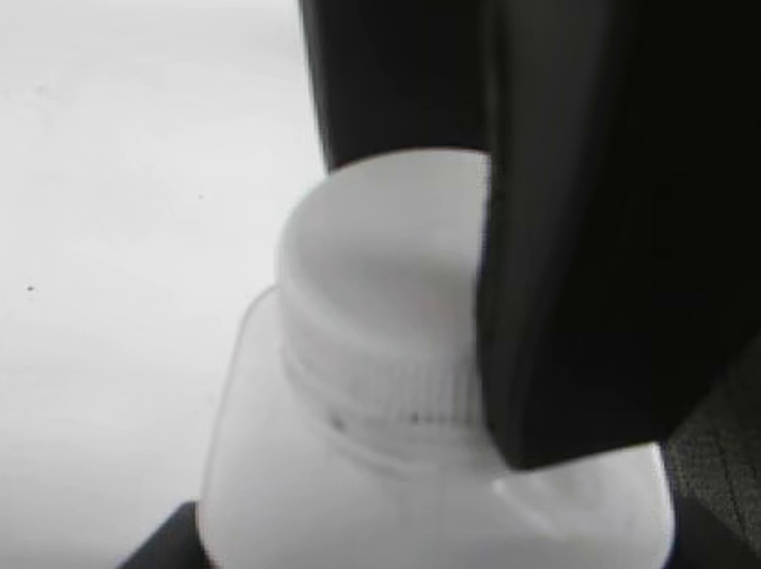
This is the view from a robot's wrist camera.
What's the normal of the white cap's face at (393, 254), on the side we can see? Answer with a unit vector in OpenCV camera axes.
[0.07, -0.66, -0.75]

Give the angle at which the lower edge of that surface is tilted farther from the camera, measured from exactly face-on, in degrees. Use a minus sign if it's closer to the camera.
-44

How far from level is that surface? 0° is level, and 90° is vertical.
5°

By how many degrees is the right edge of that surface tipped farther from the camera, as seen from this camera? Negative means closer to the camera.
7

